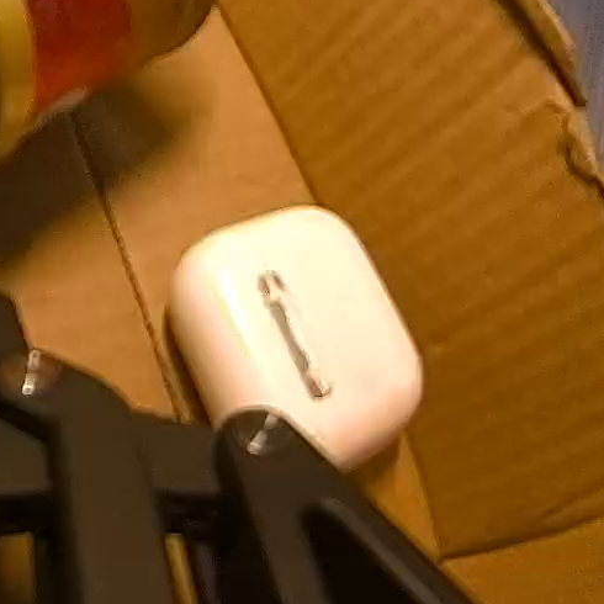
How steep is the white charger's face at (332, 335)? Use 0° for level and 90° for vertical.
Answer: 5°
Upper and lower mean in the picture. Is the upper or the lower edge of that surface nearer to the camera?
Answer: the lower edge
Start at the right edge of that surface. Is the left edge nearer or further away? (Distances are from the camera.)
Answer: nearer
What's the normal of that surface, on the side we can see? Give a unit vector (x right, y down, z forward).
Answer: (0.57, -0.41, -0.71)
